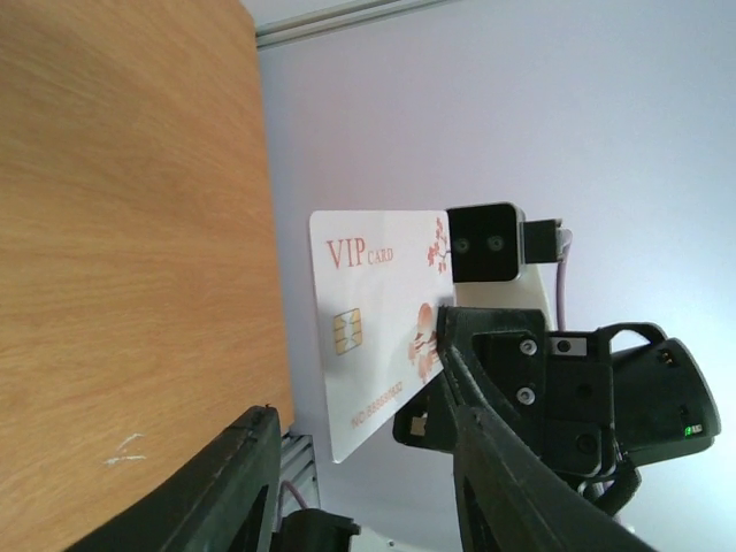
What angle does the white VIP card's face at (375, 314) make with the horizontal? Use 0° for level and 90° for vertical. 16°
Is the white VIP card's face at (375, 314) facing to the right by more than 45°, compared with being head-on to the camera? yep
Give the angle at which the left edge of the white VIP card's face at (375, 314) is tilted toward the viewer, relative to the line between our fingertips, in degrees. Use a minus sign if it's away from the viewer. 62
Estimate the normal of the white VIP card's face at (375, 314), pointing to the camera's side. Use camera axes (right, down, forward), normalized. x=0.88, y=-0.06, z=-0.47
